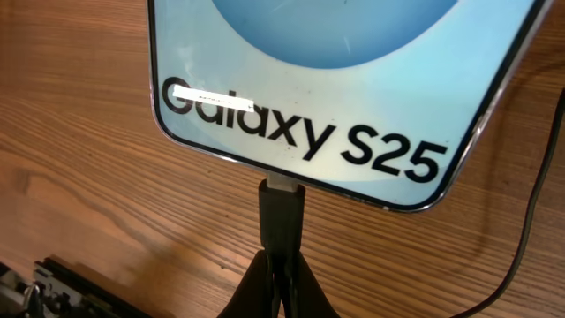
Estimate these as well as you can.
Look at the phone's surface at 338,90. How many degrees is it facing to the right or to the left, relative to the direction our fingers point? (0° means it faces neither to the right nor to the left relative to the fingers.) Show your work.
Normal (right, down, forward): (-0.31, 0.34, -0.89)
Fingers: (0.00, -0.42, 0.91)
Result: 18° left
